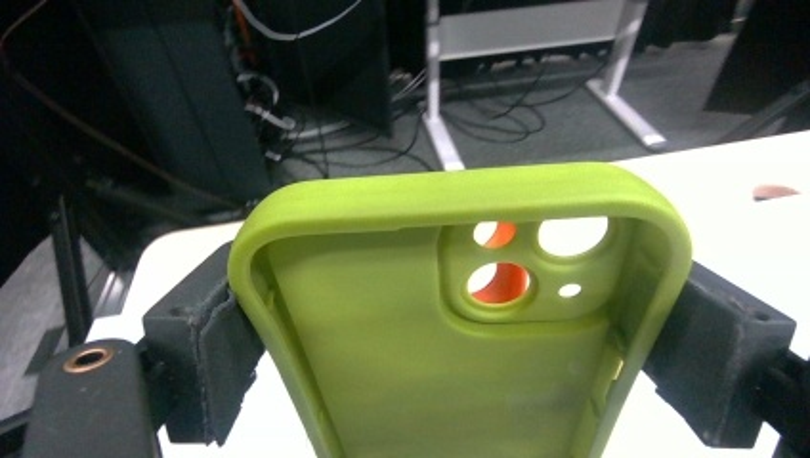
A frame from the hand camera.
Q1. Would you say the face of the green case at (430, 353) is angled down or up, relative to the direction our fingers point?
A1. down

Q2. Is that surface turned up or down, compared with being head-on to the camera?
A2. down

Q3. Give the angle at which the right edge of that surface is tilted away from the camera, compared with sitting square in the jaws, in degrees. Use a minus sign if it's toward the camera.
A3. 0

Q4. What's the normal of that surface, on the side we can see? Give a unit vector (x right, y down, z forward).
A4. (-0.01, 0.54, -0.84)

